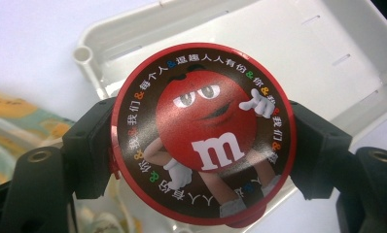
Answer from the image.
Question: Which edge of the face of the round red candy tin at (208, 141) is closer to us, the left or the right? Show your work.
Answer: Normal (right, down, forward): [0.11, -0.29, -0.95]
Result: left

